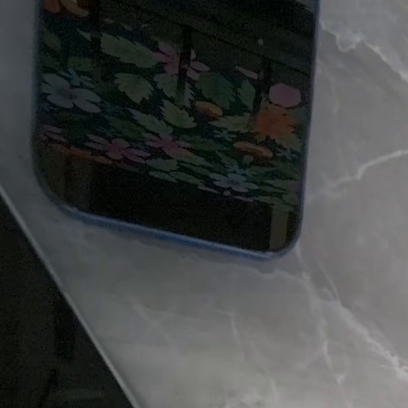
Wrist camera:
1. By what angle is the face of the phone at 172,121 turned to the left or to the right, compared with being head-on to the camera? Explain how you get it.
Normal (right, down, forward): (0.16, -0.22, -0.96)
Result: Right by 7 degrees.
